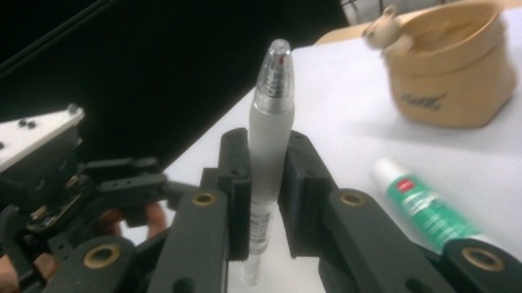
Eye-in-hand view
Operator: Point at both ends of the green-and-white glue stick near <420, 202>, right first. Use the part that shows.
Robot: <471, 252> and <378, 161>
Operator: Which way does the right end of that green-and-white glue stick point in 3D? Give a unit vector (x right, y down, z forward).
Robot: x=0.18, y=0.48, z=-0.86
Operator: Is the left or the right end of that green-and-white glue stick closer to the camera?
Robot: the right end
